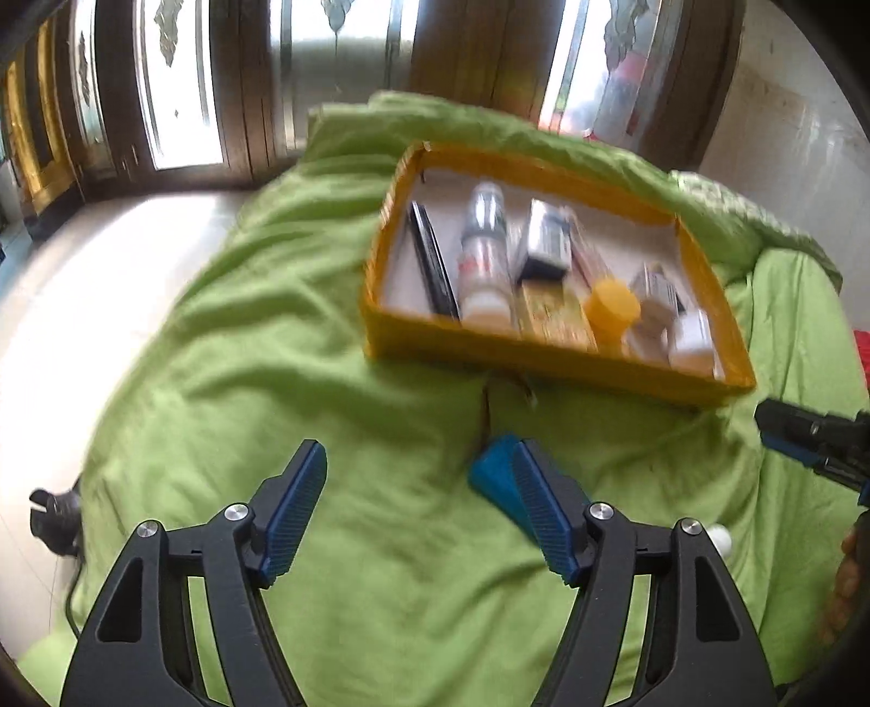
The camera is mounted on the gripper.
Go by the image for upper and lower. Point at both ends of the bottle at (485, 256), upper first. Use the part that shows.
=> (485, 182) and (484, 329)
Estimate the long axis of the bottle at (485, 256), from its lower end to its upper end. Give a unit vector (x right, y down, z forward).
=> x=0.12, y=-0.84, z=0.53
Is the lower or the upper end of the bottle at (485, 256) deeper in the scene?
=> The upper end
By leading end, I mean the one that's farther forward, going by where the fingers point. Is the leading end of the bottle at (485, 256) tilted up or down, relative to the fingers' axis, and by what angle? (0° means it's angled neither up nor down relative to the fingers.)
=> Up by 43 degrees
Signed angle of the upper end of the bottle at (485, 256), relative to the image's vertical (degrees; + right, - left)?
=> 0
